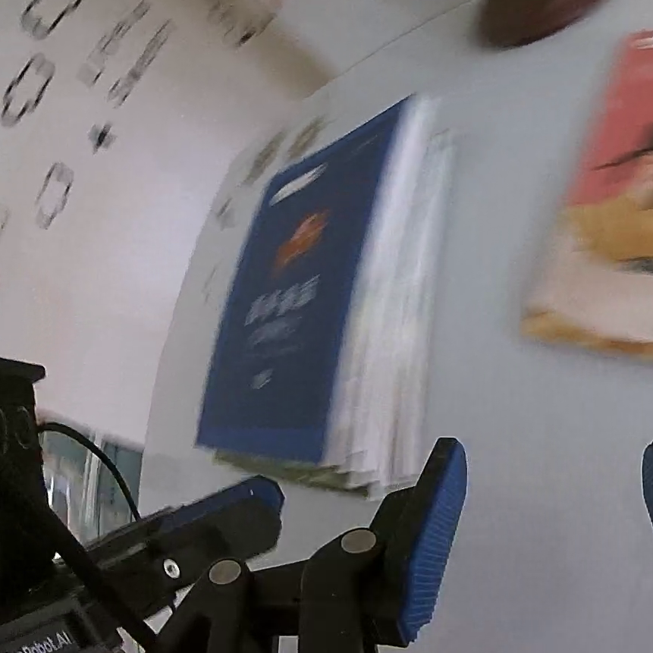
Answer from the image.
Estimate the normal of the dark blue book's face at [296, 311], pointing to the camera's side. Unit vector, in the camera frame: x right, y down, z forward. (-0.77, -0.36, -0.53)
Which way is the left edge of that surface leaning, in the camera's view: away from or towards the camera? away
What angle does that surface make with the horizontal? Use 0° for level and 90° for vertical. 0 deg
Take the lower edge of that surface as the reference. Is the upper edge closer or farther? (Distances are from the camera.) farther
